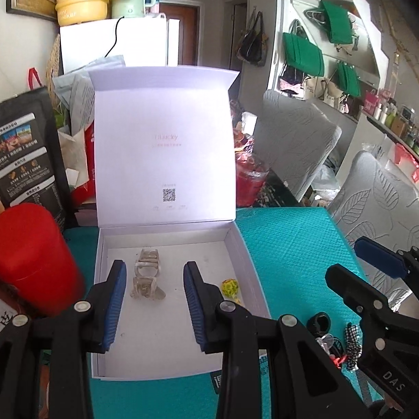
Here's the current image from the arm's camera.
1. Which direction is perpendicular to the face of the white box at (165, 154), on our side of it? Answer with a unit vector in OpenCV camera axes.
(0.31, 0.13, -0.94)
